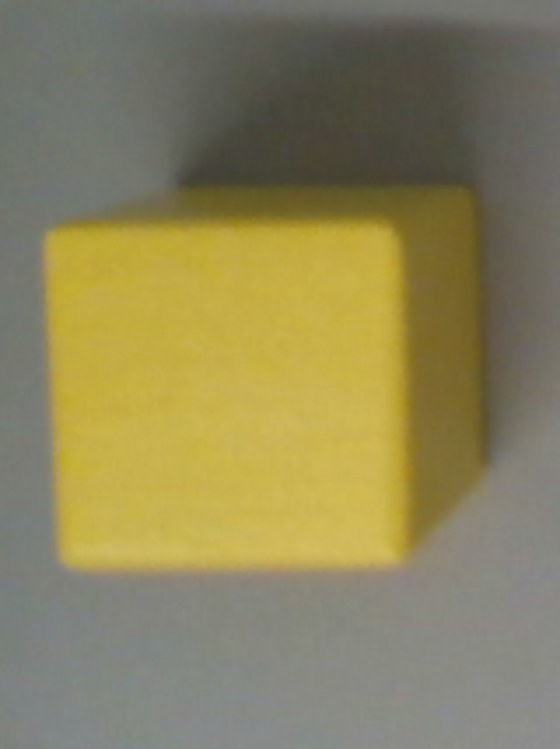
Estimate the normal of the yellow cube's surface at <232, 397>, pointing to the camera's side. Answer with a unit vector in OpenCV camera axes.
x=-0.28, y=0.16, z=-0.95

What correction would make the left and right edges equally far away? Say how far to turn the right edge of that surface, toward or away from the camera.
Turn it away from the camera by 17 degrees.

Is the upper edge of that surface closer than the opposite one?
Yes.

